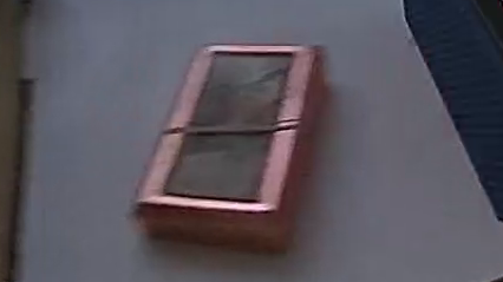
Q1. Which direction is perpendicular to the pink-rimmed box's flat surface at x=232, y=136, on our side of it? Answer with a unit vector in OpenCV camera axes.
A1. [-0.16, -0.65, -0.74]

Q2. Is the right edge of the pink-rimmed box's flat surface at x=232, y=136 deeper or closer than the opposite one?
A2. closer

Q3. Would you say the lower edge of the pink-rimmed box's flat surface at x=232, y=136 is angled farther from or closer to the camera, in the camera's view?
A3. closer to the camera

